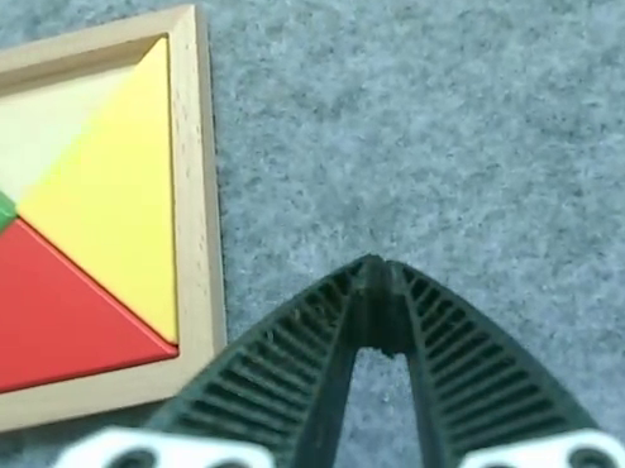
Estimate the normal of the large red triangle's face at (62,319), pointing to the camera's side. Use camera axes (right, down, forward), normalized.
x=-0.31, y=-0.22, z=-0.92

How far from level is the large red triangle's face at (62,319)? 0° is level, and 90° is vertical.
1°

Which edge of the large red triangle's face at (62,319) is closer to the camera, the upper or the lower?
Lower

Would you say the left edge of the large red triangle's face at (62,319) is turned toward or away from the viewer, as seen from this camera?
Away

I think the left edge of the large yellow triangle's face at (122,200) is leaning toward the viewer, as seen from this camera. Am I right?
No

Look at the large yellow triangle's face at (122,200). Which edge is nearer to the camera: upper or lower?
Lower

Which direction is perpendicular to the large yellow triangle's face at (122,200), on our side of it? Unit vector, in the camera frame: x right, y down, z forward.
x=-0.30, y=-0.23, z=-0.92

